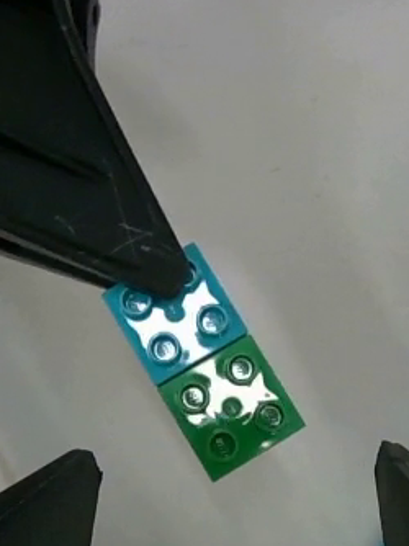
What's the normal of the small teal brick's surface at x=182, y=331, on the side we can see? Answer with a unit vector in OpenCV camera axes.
[-0.06, -0.24, -0.97]
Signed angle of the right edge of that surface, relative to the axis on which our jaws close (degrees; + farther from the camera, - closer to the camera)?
2
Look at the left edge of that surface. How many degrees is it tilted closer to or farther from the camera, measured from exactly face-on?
6° farther
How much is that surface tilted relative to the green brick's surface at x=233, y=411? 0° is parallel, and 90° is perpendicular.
2°
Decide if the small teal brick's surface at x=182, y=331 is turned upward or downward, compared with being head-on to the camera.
Up
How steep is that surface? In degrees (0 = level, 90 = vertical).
23°
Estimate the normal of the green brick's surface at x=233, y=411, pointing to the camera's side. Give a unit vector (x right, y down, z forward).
[-0.07, -0.27, -0.96]
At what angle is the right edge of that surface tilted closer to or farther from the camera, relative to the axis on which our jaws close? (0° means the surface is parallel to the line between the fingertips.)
1° farther
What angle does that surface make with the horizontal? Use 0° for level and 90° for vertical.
21°
